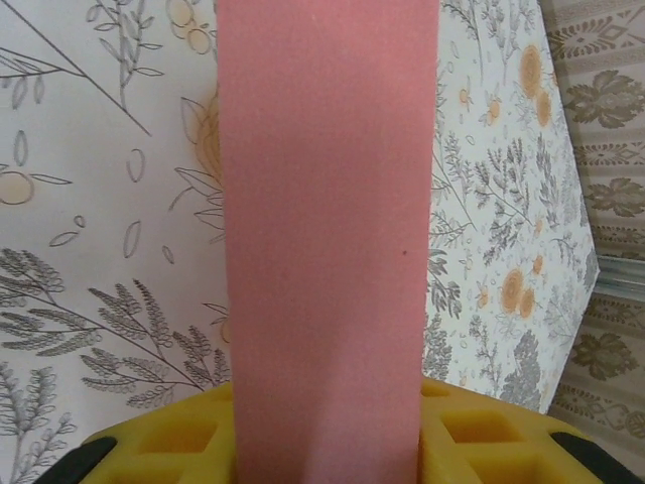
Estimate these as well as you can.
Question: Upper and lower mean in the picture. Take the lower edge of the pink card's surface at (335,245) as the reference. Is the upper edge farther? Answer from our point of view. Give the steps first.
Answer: Normal (right, down, forward): [0.08, 0.15, -0.99]
Result: no

